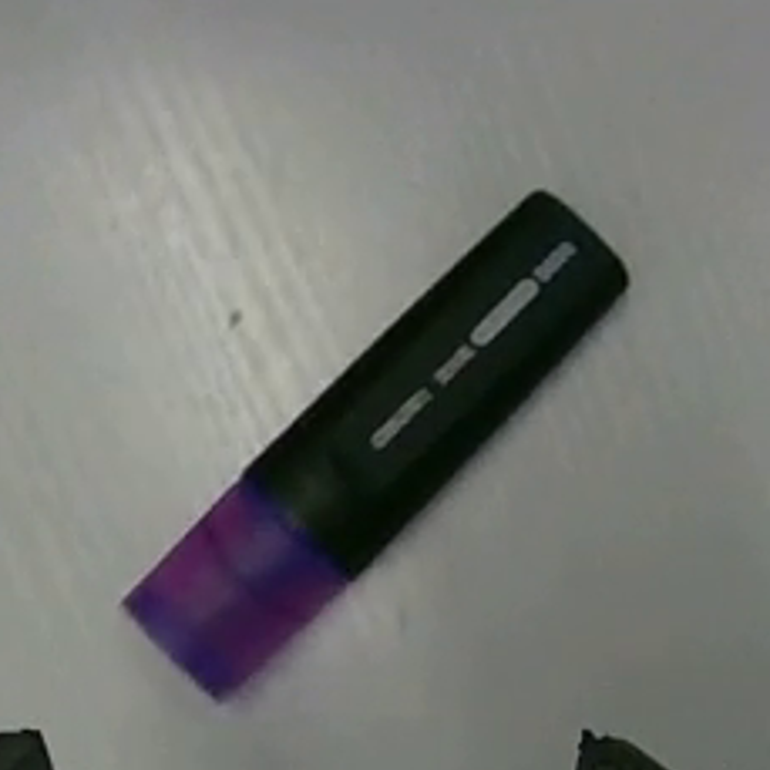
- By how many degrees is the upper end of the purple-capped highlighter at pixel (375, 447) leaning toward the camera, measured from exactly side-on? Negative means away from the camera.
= -3
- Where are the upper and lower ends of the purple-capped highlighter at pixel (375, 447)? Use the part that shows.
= (582, 223) and (176, 662)
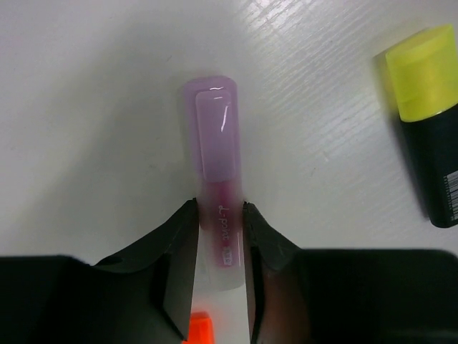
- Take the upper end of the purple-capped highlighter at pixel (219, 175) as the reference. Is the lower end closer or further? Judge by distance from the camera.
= further
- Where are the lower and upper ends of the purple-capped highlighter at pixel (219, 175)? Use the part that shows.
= (228, 273) and (210, 77)
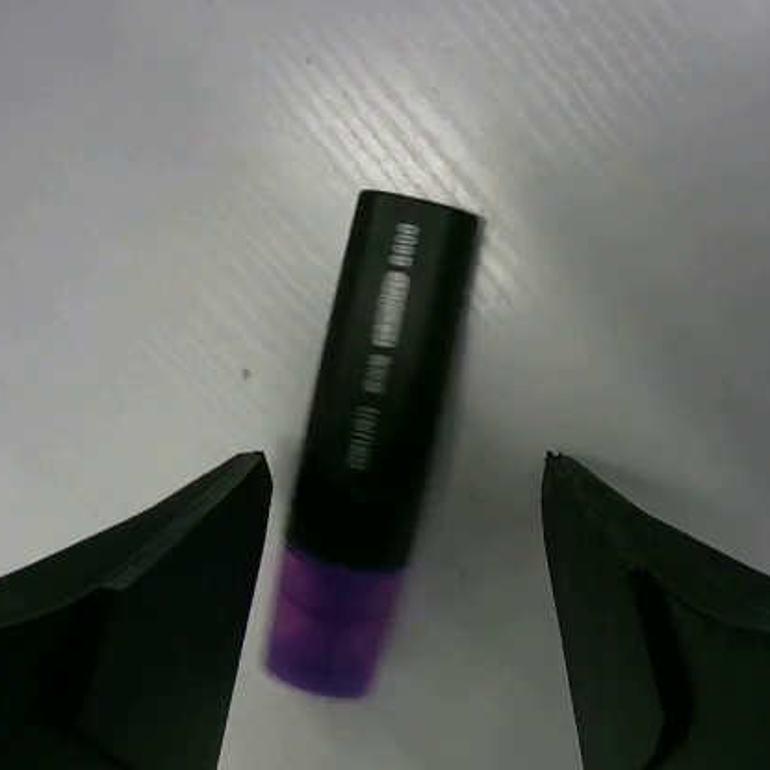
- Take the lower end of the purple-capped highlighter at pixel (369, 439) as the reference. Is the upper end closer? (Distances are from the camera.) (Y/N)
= Y
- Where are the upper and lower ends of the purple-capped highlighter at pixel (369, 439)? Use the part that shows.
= (426, 201) and (310, 692)
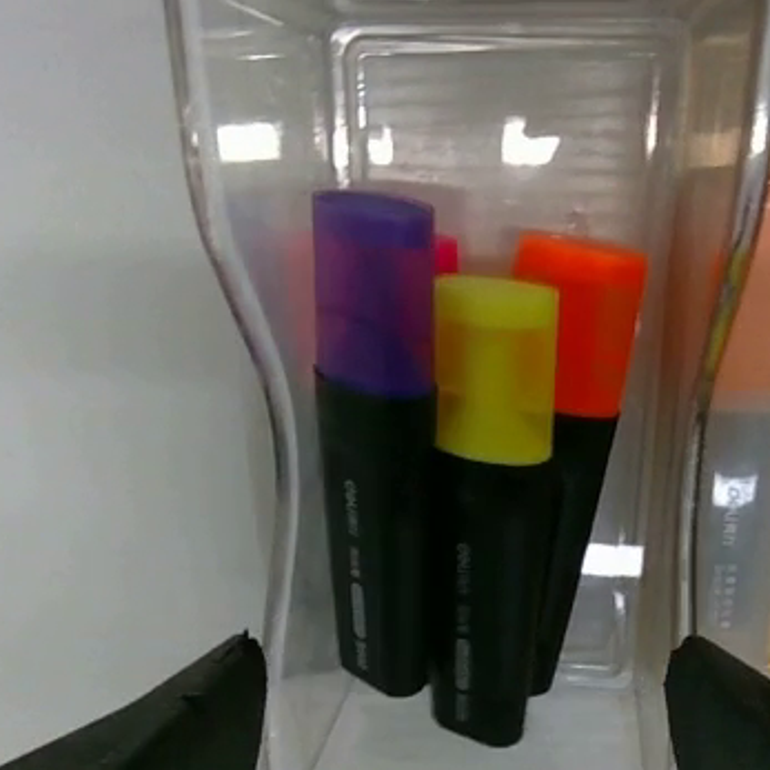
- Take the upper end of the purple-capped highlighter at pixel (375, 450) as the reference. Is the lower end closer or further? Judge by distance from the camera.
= further
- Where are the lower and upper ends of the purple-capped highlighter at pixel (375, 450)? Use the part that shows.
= (381, 696) and (368, 191)
